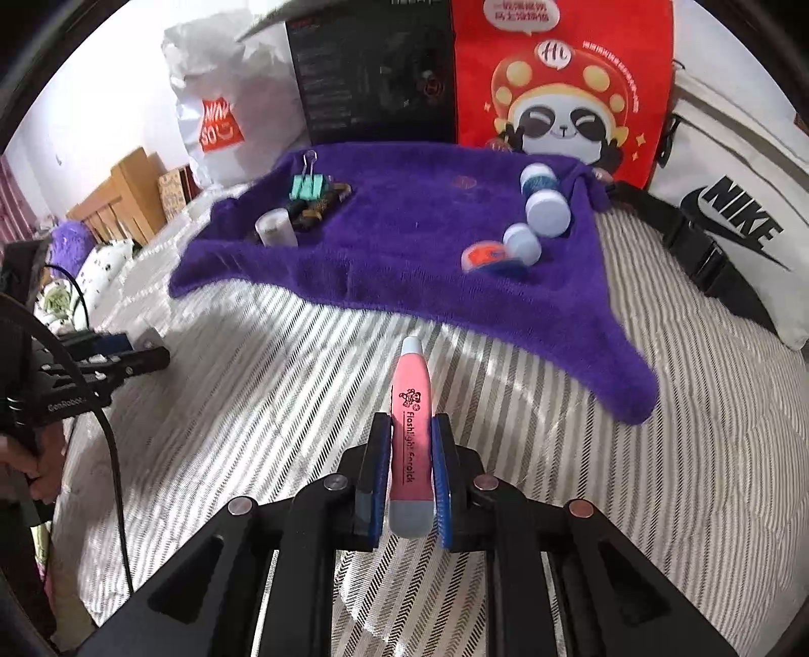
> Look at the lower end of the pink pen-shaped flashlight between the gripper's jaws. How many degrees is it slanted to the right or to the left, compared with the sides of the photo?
0°
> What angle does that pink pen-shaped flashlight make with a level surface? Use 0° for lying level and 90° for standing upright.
5°
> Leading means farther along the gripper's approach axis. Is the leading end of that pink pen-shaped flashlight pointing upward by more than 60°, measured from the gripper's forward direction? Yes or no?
no
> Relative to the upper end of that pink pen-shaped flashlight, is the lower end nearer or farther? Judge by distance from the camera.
nearer
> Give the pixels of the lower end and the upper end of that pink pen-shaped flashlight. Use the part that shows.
(411, 538) and (411, 336)
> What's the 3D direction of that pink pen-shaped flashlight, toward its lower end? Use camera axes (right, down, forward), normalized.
x=-0.01, y=0.83, z=-0.56
